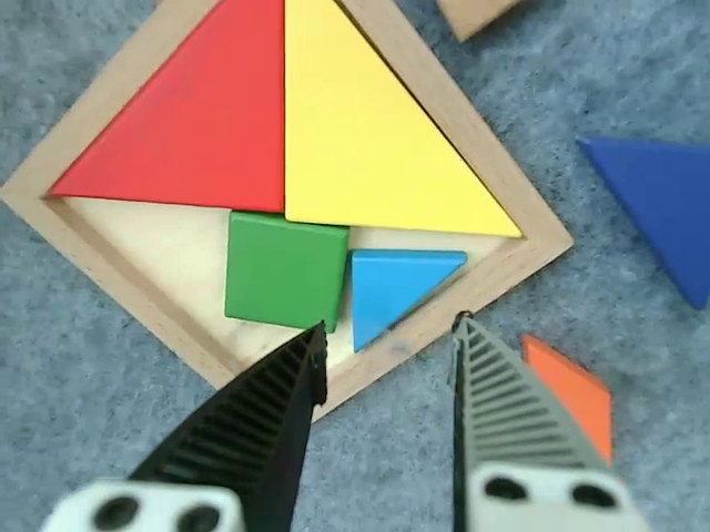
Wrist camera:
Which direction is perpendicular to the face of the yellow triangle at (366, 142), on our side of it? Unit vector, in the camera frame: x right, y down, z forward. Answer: [-0.05, 0.37, -0.93]
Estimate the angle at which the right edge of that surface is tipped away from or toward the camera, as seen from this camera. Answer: Toward the camera by 1 degree
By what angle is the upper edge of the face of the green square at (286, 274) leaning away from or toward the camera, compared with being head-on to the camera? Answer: Toward the camera by 24 degrees
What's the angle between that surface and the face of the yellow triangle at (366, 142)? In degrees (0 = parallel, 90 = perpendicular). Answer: 1 degree
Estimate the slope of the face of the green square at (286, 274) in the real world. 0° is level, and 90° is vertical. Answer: 1 degree
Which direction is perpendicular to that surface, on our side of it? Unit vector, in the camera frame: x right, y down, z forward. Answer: [-0.06, 0.39, -0.92]
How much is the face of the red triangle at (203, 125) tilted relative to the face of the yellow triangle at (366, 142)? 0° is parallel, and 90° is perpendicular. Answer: 2 degrees
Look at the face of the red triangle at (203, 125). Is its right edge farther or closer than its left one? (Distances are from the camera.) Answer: Closer
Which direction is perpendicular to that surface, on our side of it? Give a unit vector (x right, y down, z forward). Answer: [-0.08, 0.38, -0.92]
